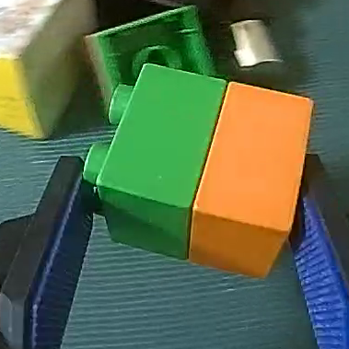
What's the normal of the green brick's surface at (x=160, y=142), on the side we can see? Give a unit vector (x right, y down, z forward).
[0.00, -0.45, -0.89]
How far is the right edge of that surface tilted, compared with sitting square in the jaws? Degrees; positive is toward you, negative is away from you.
0
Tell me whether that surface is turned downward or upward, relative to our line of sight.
Up.
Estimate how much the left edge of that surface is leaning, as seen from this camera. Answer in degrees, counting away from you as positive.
2
